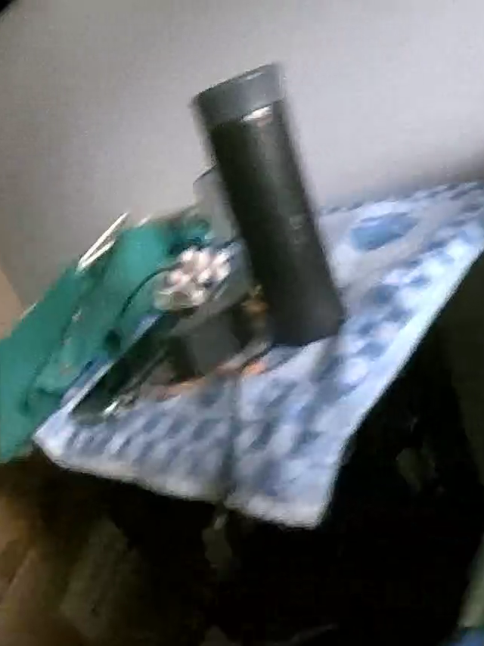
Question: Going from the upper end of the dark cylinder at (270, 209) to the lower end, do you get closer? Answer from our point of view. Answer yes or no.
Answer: no

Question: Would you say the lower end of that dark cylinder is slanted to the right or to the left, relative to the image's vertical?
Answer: to the right

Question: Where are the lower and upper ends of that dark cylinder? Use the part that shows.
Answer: (318, 340) and (233, 77)

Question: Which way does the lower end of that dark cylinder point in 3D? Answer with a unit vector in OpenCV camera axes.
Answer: (0.43, 0.84, 0.34)

